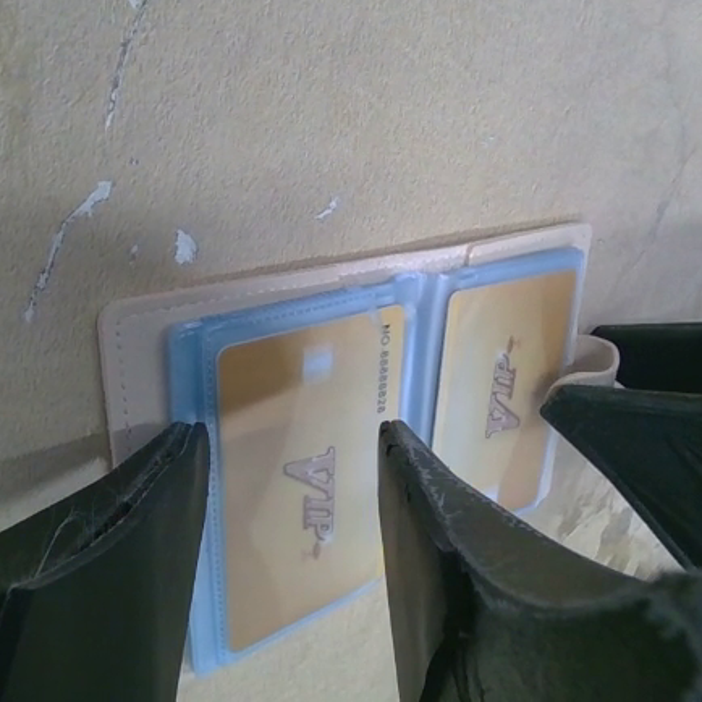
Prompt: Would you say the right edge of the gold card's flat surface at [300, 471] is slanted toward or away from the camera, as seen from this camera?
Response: Away from the camera.

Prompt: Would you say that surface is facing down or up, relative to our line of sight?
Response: Down.

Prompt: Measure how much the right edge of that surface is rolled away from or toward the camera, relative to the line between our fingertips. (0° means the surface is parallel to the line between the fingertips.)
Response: 35 degrees away from the camera.

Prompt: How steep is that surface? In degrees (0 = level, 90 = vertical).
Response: 2 degrees.

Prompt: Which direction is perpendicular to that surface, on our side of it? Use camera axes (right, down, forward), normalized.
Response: (0.61, 0.31, -0.73)

